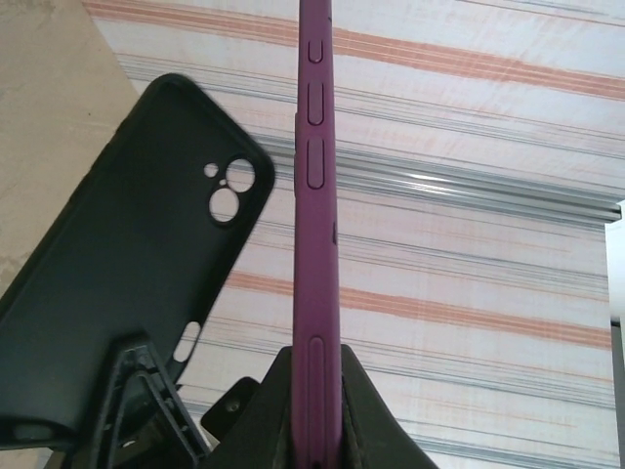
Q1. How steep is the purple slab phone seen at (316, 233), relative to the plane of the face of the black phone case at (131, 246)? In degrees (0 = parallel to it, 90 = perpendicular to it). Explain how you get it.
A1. Ends: upper (316, 0); lower (316, 468)
Axis, lower to upper (right, down, forward): [0.00, -0.96, 0.27]
Other normal: [0.77, 0.17, -0.62]
Result: 19 degrees

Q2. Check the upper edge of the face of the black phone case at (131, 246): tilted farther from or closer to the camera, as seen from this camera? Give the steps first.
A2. Normal (right, down, forward): [0.77, 0.17, -0.62]
Result: closer

